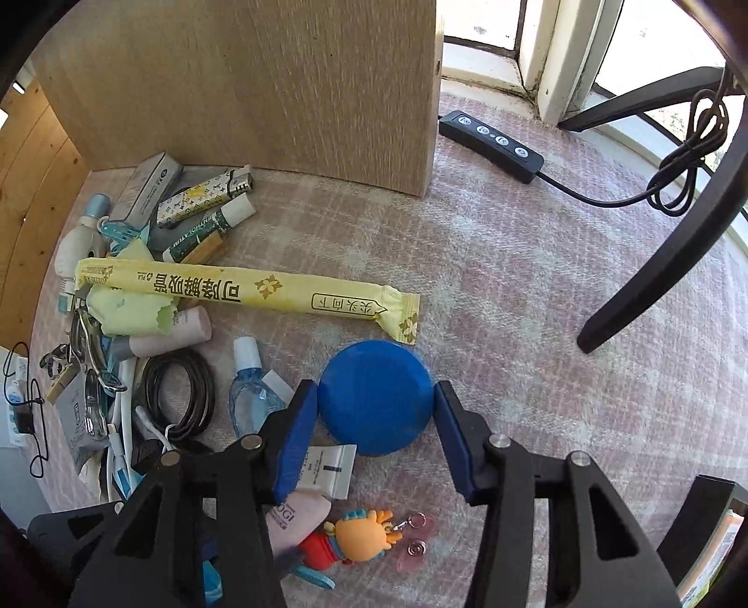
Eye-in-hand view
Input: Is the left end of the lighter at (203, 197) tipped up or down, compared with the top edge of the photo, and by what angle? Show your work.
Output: Ends: left (155, 220); right (253, 176)
Result: 24° down
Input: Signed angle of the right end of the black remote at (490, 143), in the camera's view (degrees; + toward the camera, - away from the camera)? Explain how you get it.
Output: Ends: right (538, 173); left (439, 117)
Axis, left to right (right, down, forward): (0.72, 0.63, -0.30)
Result: 17
